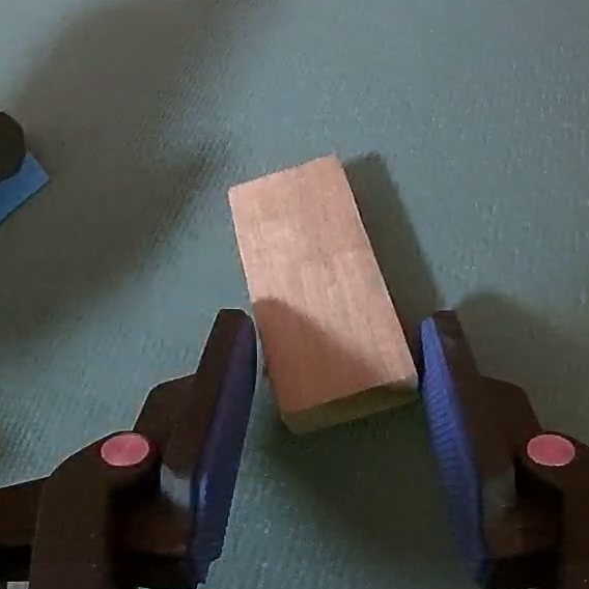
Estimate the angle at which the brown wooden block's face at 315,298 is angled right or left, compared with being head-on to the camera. Left by 16°
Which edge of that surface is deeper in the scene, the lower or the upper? Upper
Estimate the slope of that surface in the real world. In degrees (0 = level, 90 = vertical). 2°
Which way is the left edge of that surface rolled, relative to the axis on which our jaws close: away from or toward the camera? Away
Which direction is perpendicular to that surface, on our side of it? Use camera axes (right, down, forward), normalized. x=-0.28, y=-0.46, z=-0.84
